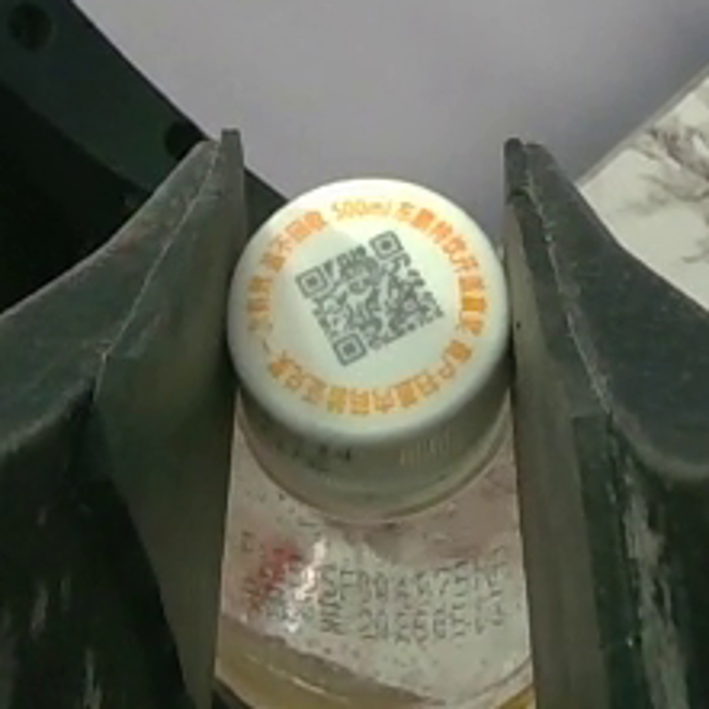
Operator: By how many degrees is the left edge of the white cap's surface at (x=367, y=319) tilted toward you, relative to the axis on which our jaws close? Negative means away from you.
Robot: 0
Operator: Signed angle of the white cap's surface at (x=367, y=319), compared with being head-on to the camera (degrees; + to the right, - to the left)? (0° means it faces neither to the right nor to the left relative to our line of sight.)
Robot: -4
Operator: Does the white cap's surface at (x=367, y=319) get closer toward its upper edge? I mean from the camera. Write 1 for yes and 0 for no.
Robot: 0
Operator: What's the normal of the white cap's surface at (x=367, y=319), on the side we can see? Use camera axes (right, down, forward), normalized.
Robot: x=-0.07, y=-0.37, z=-0.93
